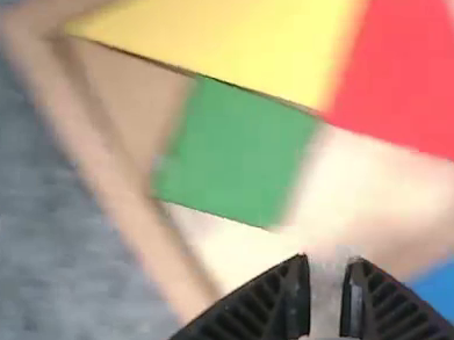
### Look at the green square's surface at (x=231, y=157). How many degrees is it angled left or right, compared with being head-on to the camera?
0°

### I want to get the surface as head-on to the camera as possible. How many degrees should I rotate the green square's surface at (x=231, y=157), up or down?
turn it up by 7°

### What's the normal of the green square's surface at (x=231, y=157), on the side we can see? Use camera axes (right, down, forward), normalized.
[-0.02, 0.14, -0.99]

